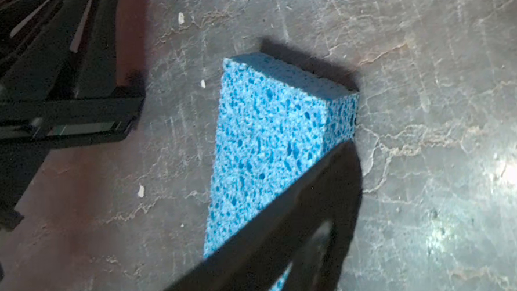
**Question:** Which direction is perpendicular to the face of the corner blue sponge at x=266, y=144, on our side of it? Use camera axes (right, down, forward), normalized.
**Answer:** [-0.85, 0.25, -0.47]

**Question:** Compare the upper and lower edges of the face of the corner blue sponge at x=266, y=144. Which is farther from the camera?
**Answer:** The lower edge

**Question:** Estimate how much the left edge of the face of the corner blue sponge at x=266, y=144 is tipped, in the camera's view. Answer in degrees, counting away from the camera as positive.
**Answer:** 60

